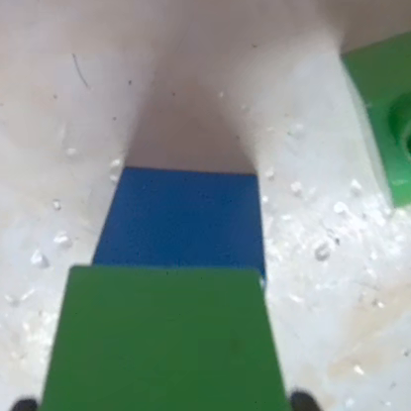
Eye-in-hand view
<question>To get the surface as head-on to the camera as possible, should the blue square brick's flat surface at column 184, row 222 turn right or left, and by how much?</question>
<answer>Turn it left by 5 degrees</answer>
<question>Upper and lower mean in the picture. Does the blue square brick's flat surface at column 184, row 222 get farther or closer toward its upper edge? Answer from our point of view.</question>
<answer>Farther</answer>
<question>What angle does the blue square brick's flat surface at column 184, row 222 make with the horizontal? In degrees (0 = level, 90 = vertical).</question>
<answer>83 degrees</answer>
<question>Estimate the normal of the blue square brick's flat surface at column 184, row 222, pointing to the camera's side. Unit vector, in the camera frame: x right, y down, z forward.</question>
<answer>[0.07, -0.83, -0.55]</answer>
